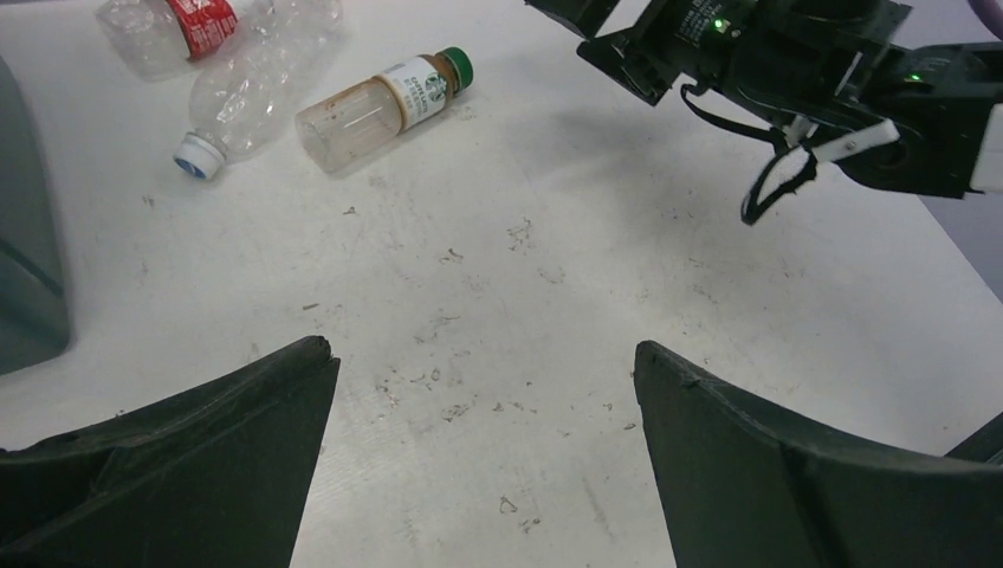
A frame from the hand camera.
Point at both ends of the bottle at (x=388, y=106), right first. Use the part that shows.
(x=469, y=61) and (x=307, y=151)
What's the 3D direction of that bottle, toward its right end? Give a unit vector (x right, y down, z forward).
x=0.72, y=-0.58, z=0.38
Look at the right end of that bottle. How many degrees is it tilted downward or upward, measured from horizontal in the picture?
Upward by 29 degrees
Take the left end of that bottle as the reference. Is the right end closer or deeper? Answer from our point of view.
Deeper
